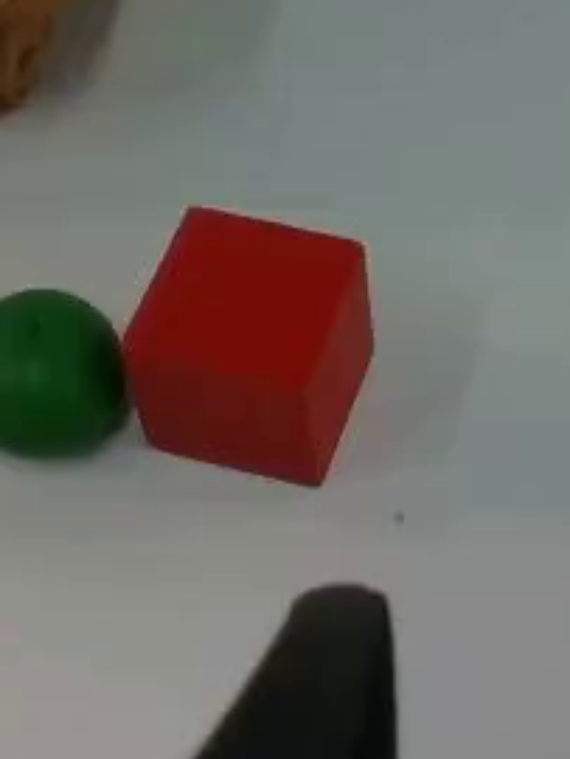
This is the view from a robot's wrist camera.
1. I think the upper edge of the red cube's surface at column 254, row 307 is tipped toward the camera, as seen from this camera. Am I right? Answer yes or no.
no
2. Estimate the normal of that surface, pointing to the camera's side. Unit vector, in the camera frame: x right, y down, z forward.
(-0.09, -0.58, -0.81)
